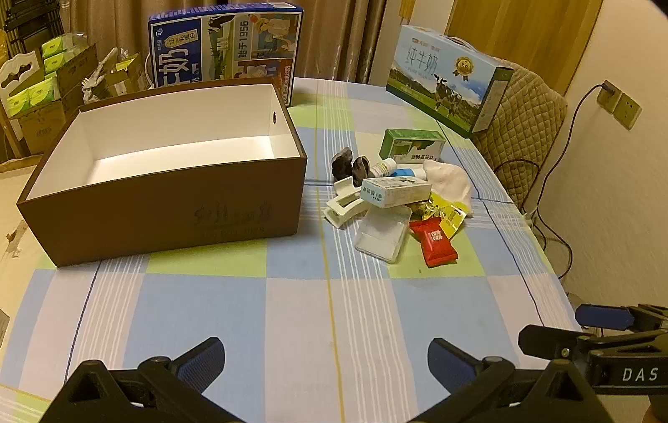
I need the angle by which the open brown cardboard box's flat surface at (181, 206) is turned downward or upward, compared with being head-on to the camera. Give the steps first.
Normal (right, down, forward): x=0.28, y=0.70, z=-0.66
Result: Downward by 43°
